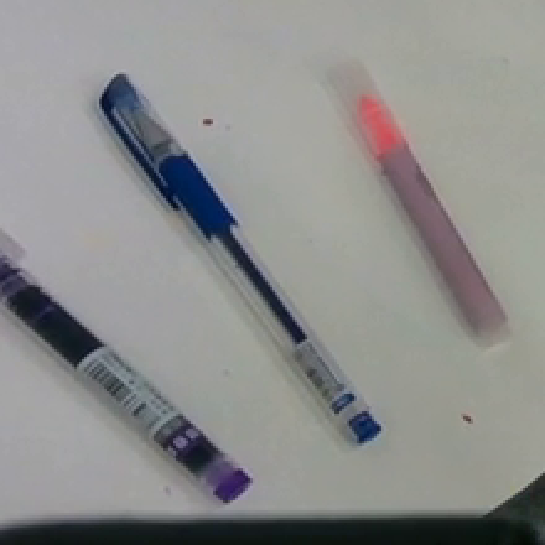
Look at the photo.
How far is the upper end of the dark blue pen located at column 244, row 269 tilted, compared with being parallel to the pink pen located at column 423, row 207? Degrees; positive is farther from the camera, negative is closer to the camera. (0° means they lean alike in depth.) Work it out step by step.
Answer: Ends: upper column 106, row 81; lower column 370, row 439
Axis, lower to upper (right, down, forward): [-0.52, -0.78, 0.34]
Other ends: upper column 343, row 66; lower column 500, row 341
Other axis, lower to upper: [-0.40, -0.83, 0.39]
Result: -3
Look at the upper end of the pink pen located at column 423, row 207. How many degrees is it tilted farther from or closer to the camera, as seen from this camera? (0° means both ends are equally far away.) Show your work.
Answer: Ends: upper column 343, row 66; lower column 500, row 341
Axis, lower to upper (right, down, forward): [-0.40, -0.83, 0.39]
Result: 23° farther from the camera.
